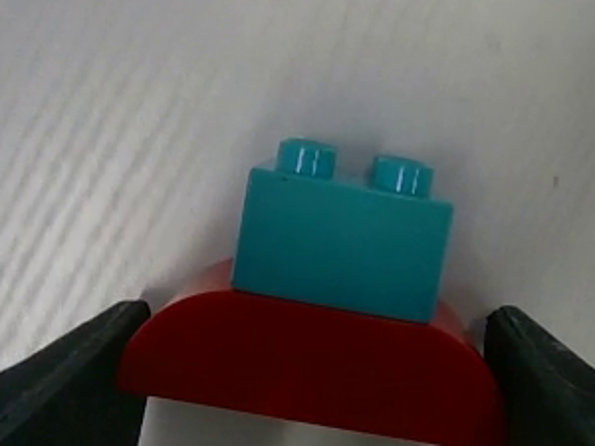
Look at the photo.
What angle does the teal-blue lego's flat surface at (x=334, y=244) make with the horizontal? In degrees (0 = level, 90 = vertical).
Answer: 5°
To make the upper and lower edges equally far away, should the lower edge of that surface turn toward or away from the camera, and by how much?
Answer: Turn it toward the camera by 3°
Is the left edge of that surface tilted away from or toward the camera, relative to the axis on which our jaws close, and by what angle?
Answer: Toward by 2°
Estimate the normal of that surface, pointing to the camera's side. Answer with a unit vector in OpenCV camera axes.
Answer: [-0.02, 0.02, -1.00]
